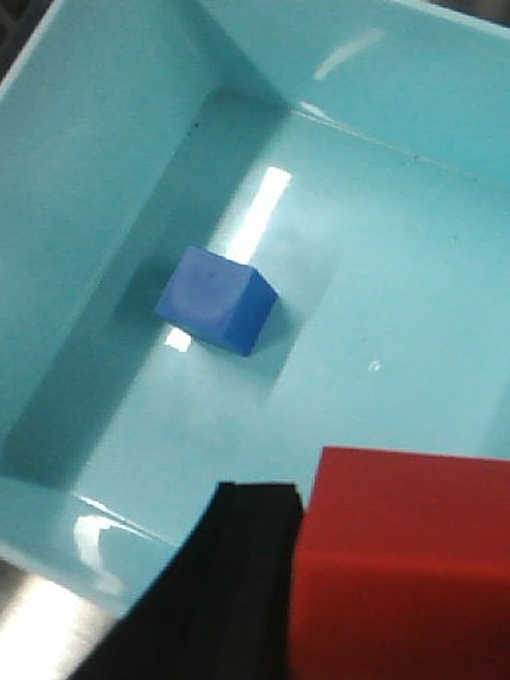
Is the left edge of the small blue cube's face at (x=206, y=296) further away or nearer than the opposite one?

further away

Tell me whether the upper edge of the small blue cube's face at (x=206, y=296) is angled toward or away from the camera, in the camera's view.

away

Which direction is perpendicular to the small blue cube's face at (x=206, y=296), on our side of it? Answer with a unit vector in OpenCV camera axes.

[-0.31, -0.20, -0.93]

